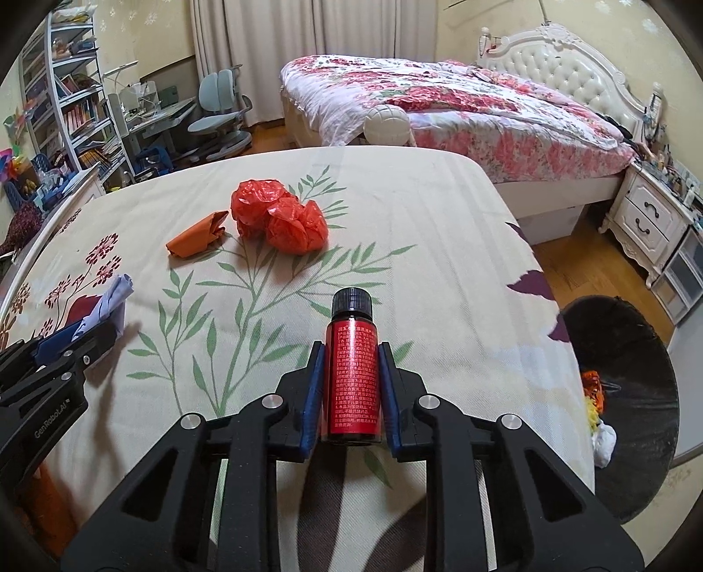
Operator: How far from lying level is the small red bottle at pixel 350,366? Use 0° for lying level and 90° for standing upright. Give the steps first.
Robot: Ends: upper 350,287; lower 351,444
Axis, lower to upper (right, down, forward): x=0.00, y=-0.79, z=0.62
Up: x=-0.03, y=-0.63, z=-0.77
Result: 1°
